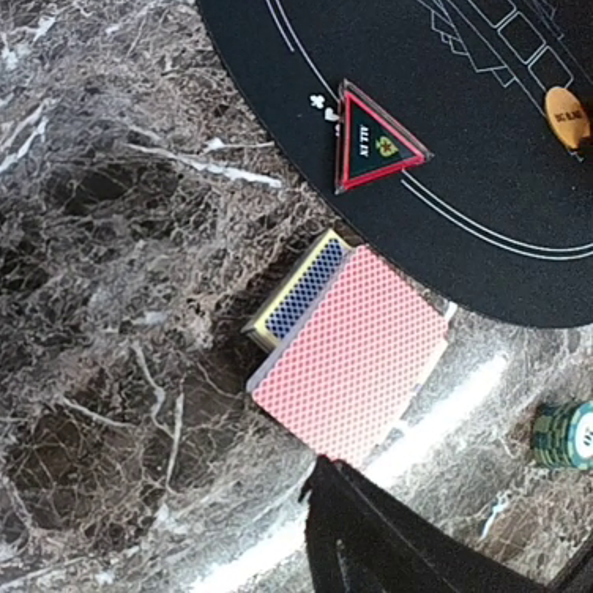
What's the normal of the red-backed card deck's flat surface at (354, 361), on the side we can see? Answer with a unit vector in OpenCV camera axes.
(0.34, -0.13, -0.93)
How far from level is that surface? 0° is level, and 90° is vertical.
1 deg.
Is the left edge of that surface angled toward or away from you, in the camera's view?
Toward me.
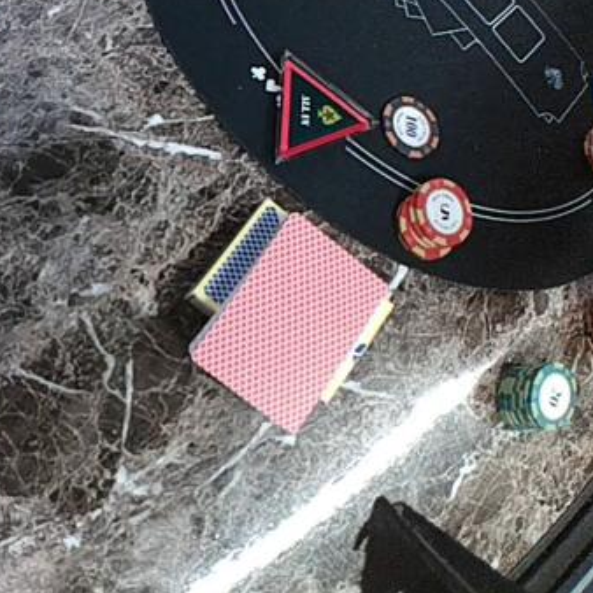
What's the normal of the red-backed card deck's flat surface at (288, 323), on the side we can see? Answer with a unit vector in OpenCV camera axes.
(0.34, -0.10, -0.94)
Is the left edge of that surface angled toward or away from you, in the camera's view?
Toward me.
